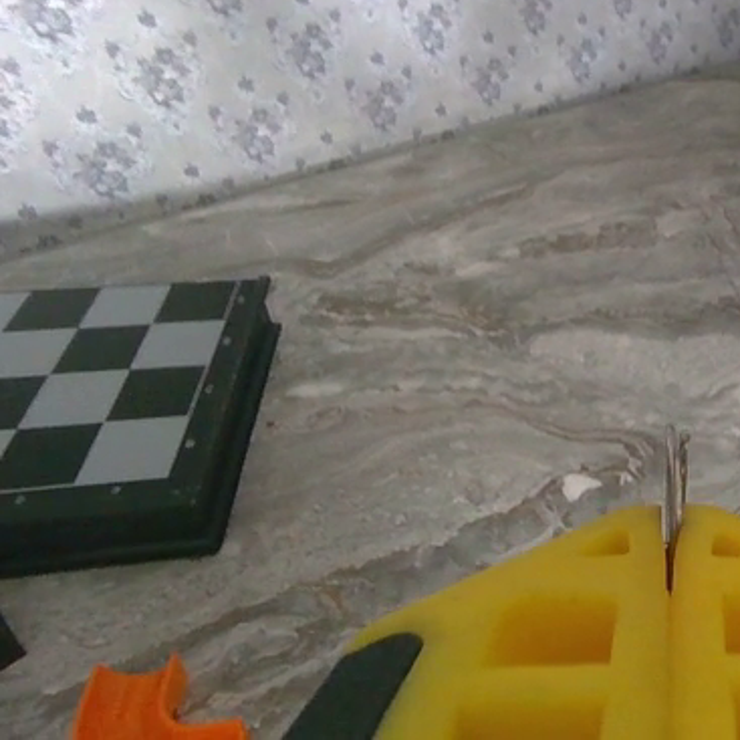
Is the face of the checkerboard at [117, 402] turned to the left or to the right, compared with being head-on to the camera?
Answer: left
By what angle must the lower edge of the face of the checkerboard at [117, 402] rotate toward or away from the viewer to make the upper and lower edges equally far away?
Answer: turn it away from the viewer by 49 degrees
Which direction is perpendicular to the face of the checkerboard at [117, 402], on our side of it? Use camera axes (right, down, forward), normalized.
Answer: [-0.14, -0.73, -0.67]
